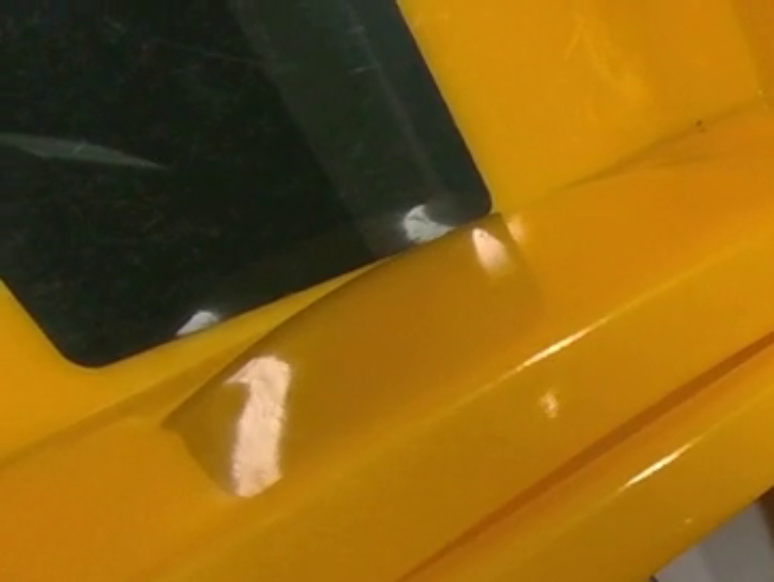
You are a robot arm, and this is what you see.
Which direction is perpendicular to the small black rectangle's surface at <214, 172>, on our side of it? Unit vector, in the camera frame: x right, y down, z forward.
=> x=0.20, y=0.01, z=-0.98
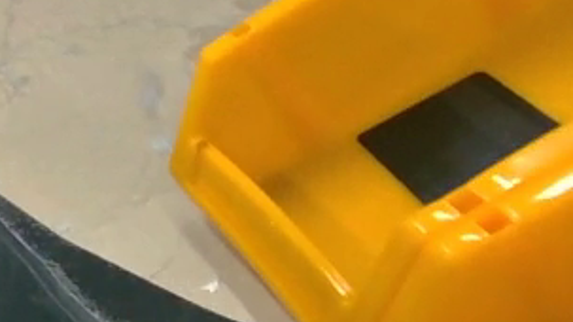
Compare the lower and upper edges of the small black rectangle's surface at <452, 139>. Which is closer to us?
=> Lower
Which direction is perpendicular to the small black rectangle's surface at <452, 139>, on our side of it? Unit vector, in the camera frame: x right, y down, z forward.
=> x=-0.27, y=-0.57, z=-0.78
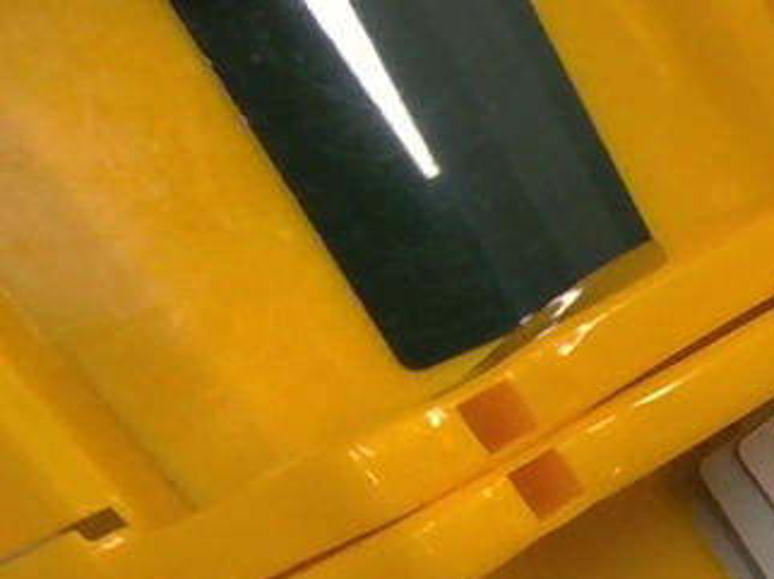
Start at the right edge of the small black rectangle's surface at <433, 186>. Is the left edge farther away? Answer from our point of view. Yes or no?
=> No
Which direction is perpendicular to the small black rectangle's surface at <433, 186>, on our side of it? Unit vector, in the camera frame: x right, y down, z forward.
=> x=0.12, y=-0.21, z=-0.97
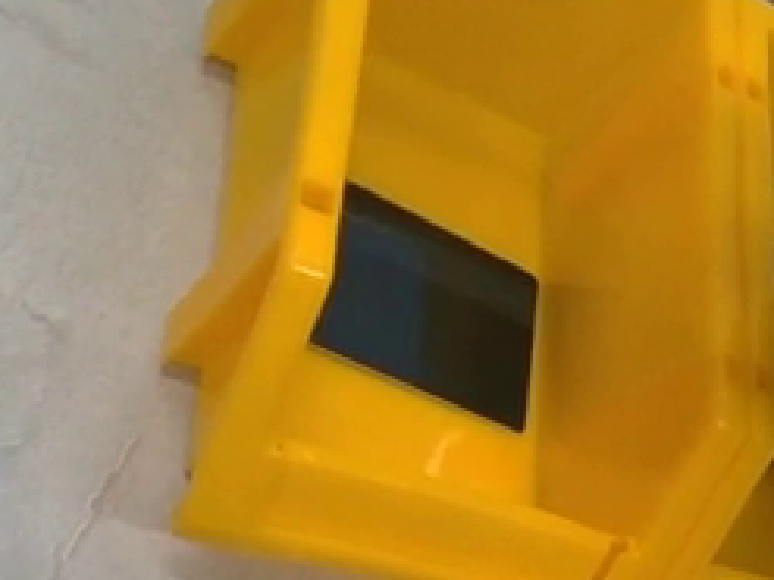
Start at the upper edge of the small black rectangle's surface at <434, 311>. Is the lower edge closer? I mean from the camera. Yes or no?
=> Yes
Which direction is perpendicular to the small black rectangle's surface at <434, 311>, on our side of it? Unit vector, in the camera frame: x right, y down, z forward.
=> x=0.48, y=-0.44, z=-0.76
